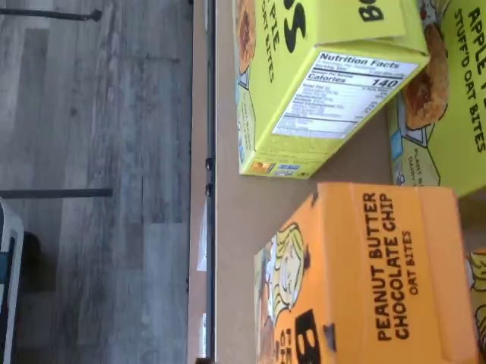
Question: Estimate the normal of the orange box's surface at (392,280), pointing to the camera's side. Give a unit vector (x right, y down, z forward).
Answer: [0.11, -0.33, -0.94]

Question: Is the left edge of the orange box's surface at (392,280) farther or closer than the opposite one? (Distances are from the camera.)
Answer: closer

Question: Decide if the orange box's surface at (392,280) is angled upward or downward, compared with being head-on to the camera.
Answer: up

